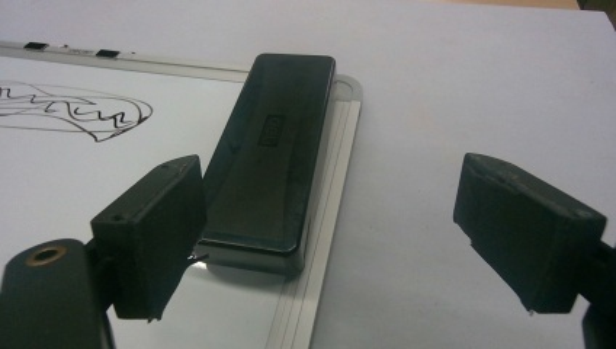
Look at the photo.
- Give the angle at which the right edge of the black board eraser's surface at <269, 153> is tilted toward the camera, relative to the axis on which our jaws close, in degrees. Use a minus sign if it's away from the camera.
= 3
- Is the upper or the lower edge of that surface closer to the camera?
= The lower edge
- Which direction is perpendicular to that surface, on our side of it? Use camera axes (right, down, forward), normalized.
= x=-0.04, y=-0.56, z=-0.83
